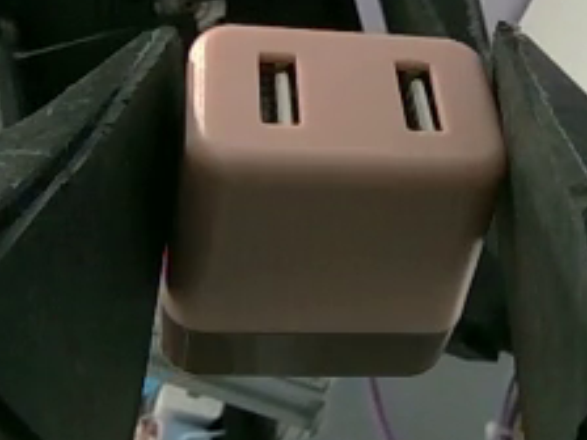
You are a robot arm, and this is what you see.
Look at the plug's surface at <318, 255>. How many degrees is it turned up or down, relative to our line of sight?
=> Down by 48°.
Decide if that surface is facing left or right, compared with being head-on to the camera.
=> Right.
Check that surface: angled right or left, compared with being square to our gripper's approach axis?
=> Right.
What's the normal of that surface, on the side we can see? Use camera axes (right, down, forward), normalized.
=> (0.08, 0.72, -0.69)
